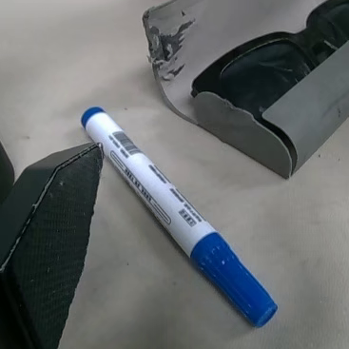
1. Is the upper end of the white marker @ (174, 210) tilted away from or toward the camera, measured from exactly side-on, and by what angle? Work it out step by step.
Ends: upper (88, 109); lower (268, 320)
Axis, lower to upper (right, down, forward): x=-0.55, y=-0.59, z=0.58
Result: 36° away from the camera
